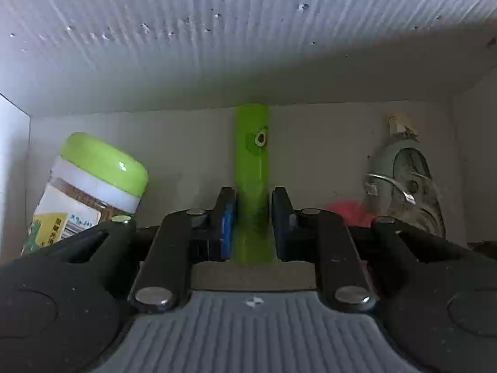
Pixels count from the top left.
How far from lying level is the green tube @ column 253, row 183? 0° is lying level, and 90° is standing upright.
17 degrees.
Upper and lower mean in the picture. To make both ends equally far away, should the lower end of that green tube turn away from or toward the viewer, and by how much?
Turn it 27 degrees away from the viewer.
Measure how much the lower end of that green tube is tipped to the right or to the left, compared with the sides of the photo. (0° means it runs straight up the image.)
2 degrees right.
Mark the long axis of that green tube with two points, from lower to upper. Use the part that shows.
column 256, row 263 and column 250, row 103
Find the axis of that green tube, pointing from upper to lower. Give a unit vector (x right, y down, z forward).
(0.03, 0.90, -0.43)
